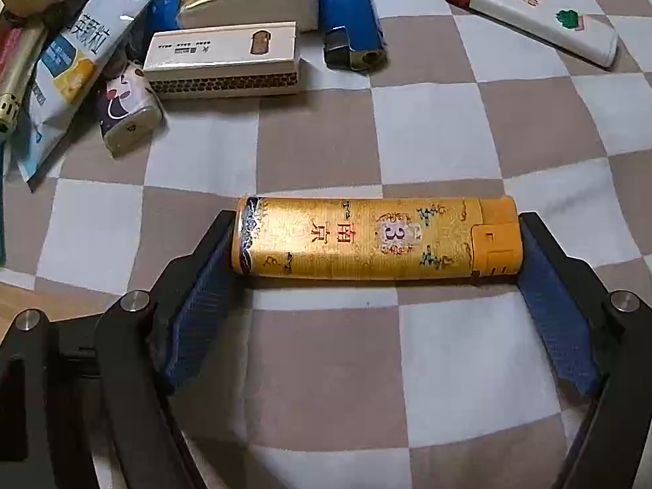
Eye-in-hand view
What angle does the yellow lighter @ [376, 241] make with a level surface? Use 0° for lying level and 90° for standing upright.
0 degrees.
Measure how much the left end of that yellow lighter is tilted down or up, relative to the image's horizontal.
Up by 1 degree.
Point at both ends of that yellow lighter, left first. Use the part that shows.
[231, 234] and [522, 238]
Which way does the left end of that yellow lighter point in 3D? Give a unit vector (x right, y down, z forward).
(-0.99, -0.03, 0.12)
